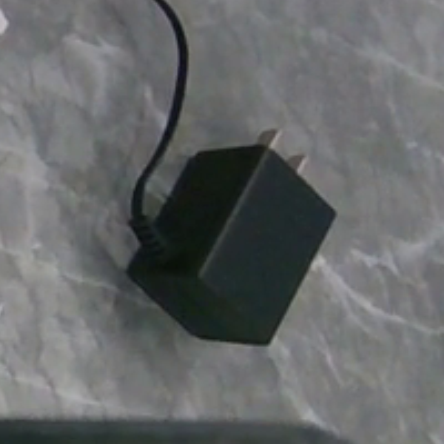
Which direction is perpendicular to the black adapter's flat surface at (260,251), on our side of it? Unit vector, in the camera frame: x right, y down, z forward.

(0.76, -0.05, -0.65)

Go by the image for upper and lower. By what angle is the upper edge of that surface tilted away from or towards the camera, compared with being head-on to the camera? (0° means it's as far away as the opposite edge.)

3 deg away from the camera

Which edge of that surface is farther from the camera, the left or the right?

the right edge

